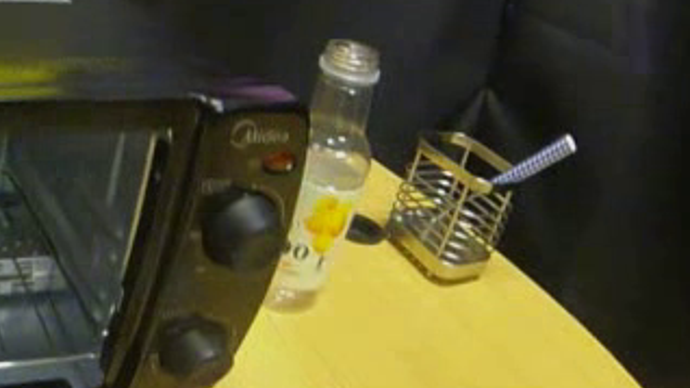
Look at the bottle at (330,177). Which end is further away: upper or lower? The lower end
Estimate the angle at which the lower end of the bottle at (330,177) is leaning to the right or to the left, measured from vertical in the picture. To the left by 12 degrees
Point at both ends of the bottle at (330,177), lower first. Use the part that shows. (294,311) and (351,40)
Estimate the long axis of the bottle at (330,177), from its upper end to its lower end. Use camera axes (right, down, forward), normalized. (-0.21, 0.95, 0.23)
